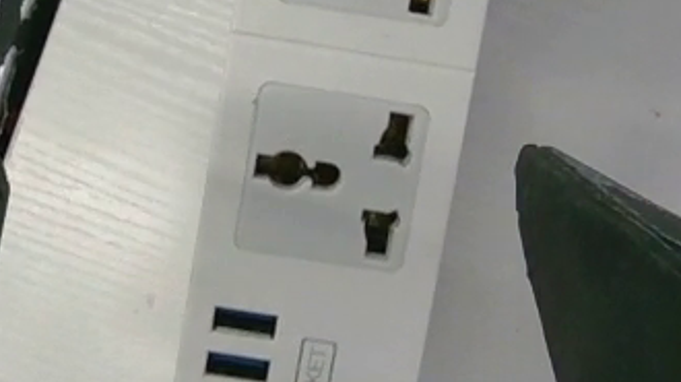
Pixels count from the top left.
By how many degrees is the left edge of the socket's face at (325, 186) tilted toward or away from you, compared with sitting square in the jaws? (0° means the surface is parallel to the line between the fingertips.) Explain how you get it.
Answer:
Normal (right, down, forward): [0.09, 0.24, -0.97]
Line between the fingertips: [1.00, -0.01, 0.08]
Result: 0 degrees
